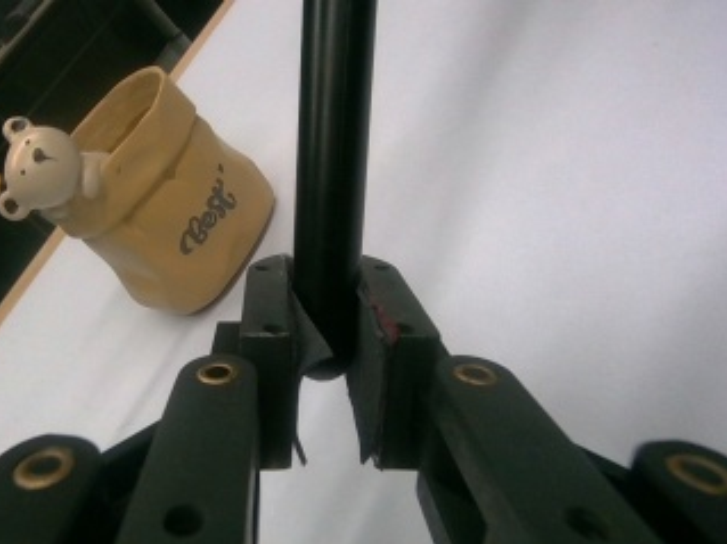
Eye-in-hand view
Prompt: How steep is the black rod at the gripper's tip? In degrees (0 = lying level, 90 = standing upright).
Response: 38 degrees

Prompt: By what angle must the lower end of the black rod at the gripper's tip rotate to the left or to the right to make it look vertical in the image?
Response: Turn it 3 degrees right

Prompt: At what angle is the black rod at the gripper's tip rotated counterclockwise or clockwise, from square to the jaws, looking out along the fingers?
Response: 1 degree CW

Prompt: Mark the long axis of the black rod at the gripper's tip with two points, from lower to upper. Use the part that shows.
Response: (x=324, y=377) and (x=340, y=0)

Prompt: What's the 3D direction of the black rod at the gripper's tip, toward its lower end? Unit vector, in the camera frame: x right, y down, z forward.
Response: [-0.06, 0.98, 0.20]

